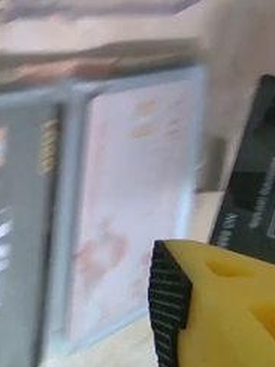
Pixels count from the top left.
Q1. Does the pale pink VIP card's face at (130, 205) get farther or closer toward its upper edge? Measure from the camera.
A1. Closer.

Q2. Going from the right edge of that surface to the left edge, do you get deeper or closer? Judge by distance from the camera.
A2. Closer.

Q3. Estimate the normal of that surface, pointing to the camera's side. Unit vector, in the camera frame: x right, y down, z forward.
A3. [0.78, 0.32, -0.54]

